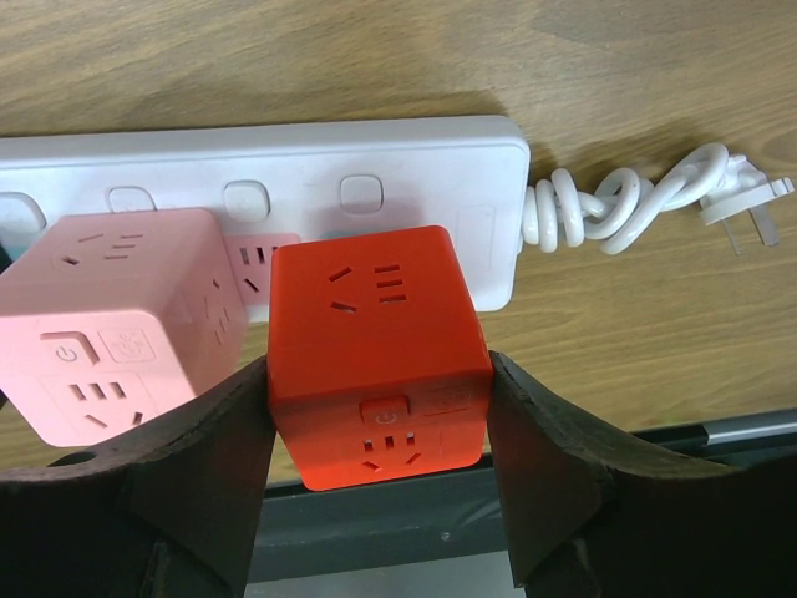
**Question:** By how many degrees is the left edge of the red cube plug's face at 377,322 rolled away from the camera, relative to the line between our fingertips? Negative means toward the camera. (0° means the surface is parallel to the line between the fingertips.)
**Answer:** 1

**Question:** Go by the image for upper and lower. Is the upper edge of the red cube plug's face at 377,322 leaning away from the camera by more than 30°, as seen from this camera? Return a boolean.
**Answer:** True

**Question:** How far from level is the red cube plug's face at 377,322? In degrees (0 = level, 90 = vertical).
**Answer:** 79°.

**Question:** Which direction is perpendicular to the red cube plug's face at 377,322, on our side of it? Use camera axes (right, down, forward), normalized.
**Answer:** (-0.03, -0.66, -0.75)

